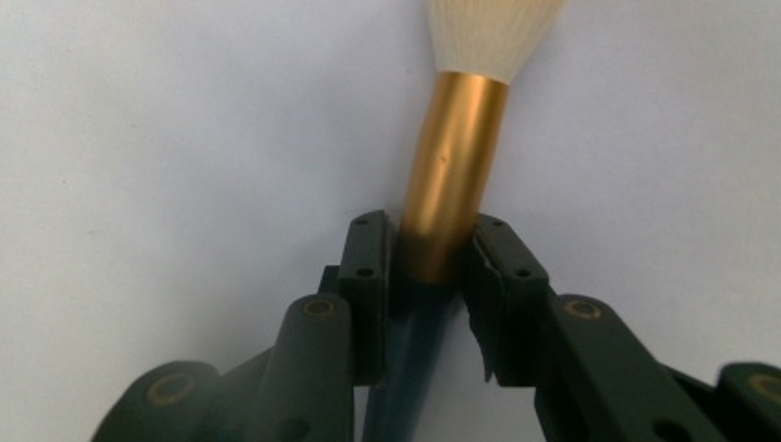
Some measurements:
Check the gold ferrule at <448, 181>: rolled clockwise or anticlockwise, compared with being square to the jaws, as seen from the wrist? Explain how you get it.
Ends: upper <472, 74>; lower <425, 282>
Axis, lower to upper (right, down, forward): [0.18, -0.94, -0.27]
Fingers: [-0.01, -0.31, 0.95]
Result: Clockwise
